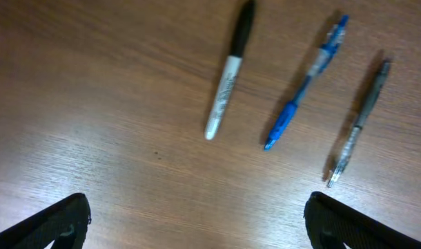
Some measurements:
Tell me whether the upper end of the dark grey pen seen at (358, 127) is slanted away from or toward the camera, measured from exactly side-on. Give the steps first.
Ends: upper (389, 58); lower (330, 188)
Axis, lower to upper (right, down, forward): [0.17, -0.91, -0.37]
Result: Toward.
